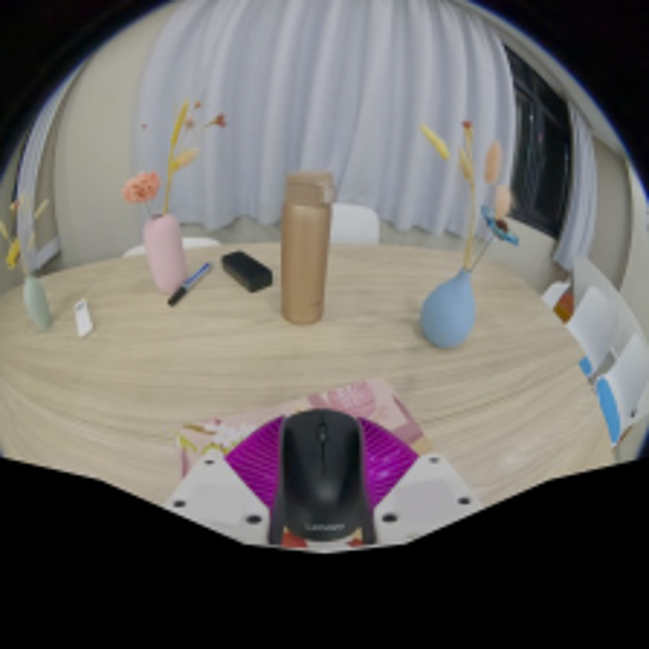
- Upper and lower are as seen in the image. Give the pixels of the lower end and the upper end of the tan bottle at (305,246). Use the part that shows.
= (302,323) and (308,171)
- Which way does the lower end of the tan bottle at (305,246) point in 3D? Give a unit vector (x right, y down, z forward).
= (-0.07, 0.75, 0.65)
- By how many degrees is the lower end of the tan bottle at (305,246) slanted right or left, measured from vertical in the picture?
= 2° left
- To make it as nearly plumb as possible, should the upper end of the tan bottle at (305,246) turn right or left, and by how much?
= turn it 2° right
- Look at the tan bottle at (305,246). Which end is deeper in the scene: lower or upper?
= lower
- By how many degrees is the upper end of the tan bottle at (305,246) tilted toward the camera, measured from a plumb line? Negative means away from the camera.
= 0
